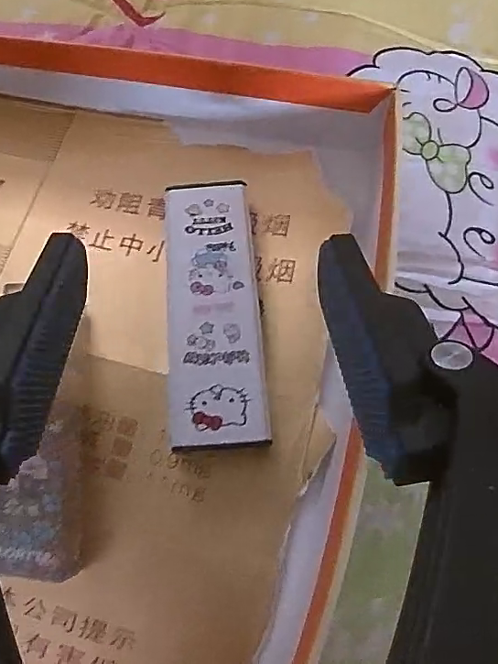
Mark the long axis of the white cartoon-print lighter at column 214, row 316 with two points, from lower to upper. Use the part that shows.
column 223, row 448 and column 206, row 183
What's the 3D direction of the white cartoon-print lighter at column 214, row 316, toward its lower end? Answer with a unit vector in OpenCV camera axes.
x=0.09, y=0.95, z=-0.28
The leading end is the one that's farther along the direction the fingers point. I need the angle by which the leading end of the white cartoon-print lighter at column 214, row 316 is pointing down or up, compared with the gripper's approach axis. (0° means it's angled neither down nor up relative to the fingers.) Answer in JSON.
{"direction": "up", "degrees": 35}
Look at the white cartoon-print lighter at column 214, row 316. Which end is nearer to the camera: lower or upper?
the lower end
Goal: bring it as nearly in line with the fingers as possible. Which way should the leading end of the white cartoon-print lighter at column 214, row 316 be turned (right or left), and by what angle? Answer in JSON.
{"turn": "right", "degrees": 4}
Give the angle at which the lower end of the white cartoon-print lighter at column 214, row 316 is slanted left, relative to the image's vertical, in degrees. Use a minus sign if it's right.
-4
